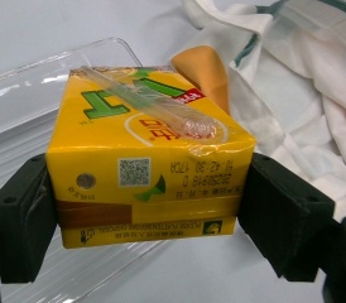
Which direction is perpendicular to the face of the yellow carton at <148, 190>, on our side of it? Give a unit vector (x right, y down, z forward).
[0.22, 0.40, -0.89]
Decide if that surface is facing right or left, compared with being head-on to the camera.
Right
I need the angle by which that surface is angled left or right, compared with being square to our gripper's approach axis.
3° right
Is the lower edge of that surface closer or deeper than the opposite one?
Deeper
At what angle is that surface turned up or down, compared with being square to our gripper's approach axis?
5° down
